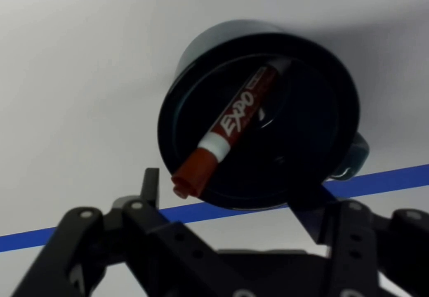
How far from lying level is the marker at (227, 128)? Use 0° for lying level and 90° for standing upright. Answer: 50°
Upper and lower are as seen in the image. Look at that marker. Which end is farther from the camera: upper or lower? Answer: the upper end
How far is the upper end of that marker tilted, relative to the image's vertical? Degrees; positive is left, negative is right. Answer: -35
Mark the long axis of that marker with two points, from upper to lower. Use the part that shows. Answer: (280, 54) and (179, 196)
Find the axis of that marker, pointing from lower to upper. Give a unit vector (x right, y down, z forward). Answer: (0.49, -0.70, 0.52)
